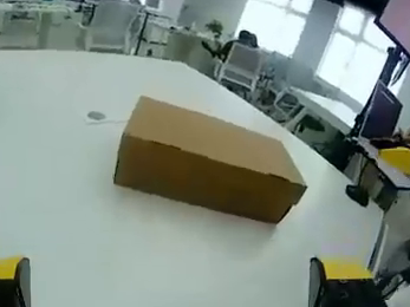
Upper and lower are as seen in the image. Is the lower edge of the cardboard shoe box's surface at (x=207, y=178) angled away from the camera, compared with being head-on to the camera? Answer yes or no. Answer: Yes
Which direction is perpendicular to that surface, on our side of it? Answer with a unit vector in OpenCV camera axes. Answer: (0.04, 0.55, -0.83)
